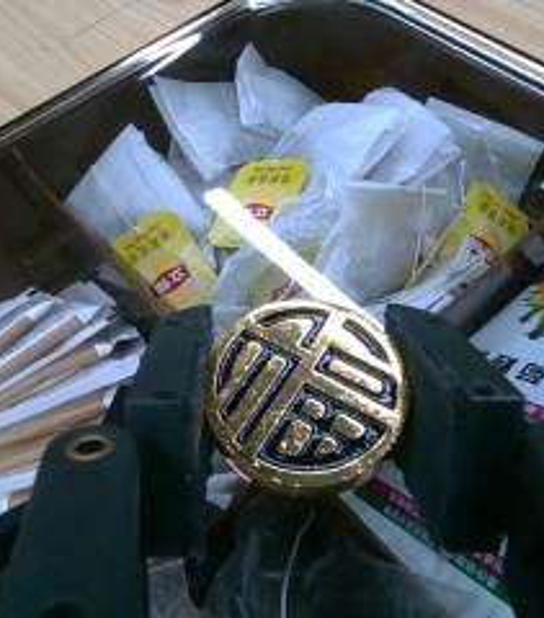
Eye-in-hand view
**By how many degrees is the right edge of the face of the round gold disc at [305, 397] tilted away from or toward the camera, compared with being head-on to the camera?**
0 degrees

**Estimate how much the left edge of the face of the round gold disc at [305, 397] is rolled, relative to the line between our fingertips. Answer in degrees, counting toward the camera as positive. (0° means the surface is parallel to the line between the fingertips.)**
-5

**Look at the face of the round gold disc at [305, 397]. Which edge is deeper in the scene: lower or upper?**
The upper edge

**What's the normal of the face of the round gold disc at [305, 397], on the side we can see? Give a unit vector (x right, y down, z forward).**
(-0.05, -0.48, -0.88)

